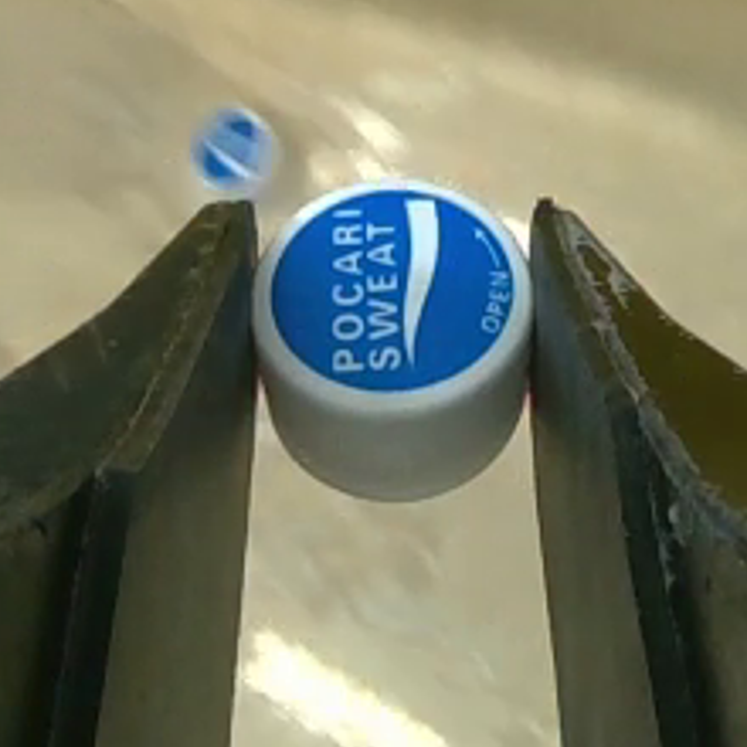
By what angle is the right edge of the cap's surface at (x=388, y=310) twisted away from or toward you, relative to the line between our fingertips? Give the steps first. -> Normal (right, down, forward): (-0.06, -0.51, -0.86)
Line between the fingertips: (1.00, 0.00, -0.03)
Result: toward me by 2 degrees
